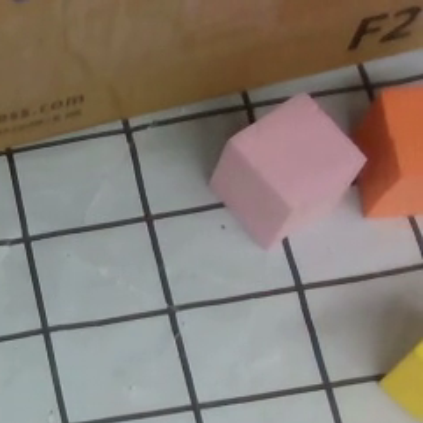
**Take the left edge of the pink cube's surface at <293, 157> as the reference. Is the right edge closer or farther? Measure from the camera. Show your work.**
Normal (right, down, forward): [0.18, -0.45, -0.88]
Result: farther

